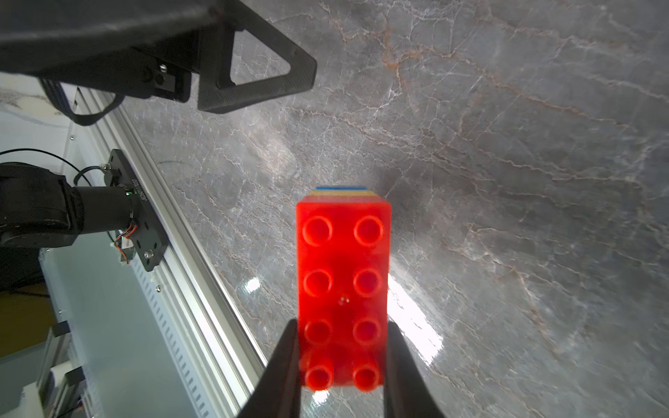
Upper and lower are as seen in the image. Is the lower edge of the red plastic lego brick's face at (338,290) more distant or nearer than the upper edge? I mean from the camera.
more distant
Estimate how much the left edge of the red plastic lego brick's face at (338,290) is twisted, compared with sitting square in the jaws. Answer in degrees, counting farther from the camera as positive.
0
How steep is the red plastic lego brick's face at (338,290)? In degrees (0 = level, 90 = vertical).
27°
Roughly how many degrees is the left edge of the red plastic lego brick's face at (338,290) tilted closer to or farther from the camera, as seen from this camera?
1° farther from the camera
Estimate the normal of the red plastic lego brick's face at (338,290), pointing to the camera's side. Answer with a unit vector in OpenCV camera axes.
[-0.04, 0.12, -0.99]
